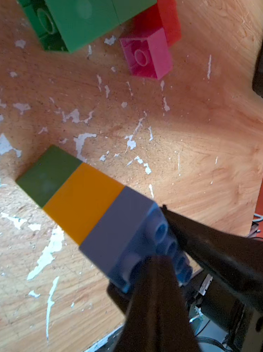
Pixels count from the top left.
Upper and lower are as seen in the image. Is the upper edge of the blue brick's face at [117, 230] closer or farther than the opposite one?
farther
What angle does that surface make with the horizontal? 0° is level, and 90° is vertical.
88 degrees
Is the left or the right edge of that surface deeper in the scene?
left
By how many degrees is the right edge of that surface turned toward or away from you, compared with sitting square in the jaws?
20 degrees toward
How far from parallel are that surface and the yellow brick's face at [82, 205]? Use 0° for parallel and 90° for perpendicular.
1 degree
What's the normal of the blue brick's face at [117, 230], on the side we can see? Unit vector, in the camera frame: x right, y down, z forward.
(-0.42, -0.54, -0.73)
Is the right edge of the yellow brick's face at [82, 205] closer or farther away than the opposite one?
closer
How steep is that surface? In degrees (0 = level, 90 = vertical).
89 degrees
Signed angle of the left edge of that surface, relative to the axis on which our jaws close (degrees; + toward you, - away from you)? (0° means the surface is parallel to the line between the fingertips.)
-21
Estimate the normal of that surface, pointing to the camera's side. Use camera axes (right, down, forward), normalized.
(-0.44, -0.53, -0.73)
